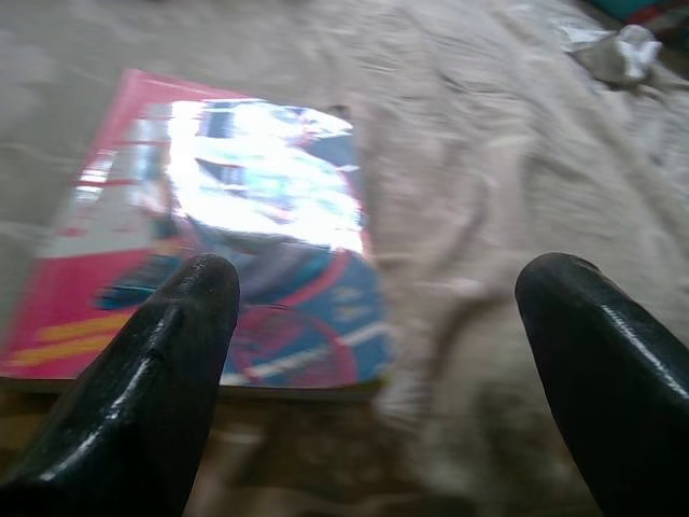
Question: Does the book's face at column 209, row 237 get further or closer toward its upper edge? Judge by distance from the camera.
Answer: Further

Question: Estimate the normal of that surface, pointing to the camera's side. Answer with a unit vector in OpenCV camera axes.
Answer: x=0.25, y=-0.63, z=-0.74

